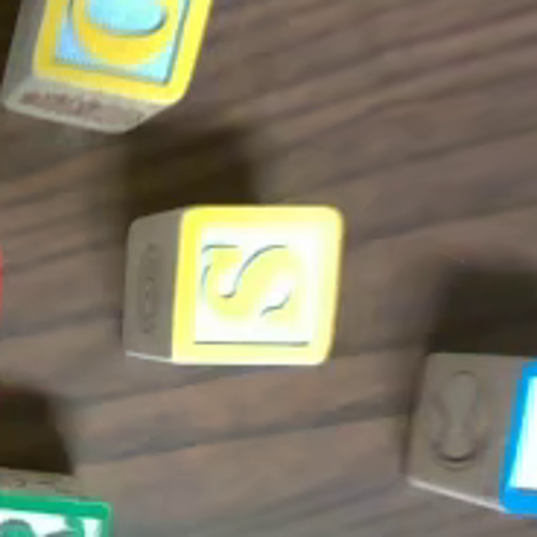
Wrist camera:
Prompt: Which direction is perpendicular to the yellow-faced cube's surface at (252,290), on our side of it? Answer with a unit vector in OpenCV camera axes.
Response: x=0.44, y=0.00, z=-0.90

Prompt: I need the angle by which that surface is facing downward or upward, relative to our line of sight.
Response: Down by 1 deg

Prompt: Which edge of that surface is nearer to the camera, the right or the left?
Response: Left

